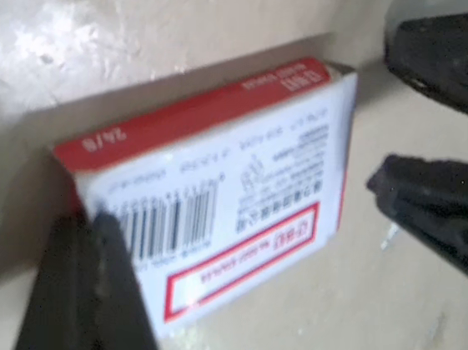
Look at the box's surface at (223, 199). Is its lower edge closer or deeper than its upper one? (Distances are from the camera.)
deeper
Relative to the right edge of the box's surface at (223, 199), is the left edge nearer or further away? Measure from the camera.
nearer
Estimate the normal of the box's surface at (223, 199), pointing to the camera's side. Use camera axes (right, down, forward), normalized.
(0.68, 0.45, -0.57)
